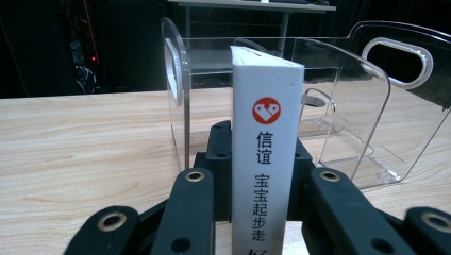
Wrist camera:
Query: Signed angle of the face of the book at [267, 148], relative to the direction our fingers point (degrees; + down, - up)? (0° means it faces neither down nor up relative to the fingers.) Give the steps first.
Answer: Normal (right, down, forward): [-0.05, 0.37, -0.93]
Fingers: [0.00, -0.30, 0.95]
Result: 5
